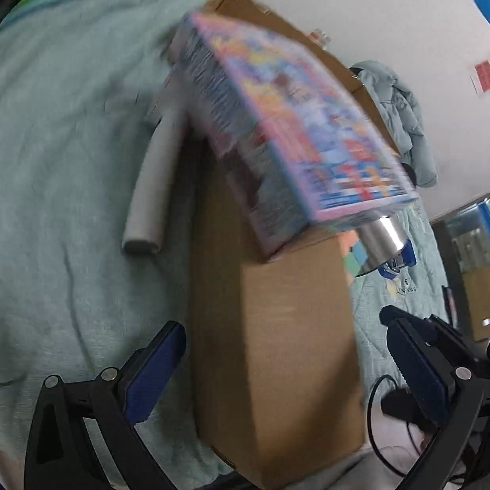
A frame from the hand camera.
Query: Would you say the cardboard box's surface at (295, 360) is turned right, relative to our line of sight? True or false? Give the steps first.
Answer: Normal (right, down, forward): (0.47, -0.37, -0.80)
Result: True
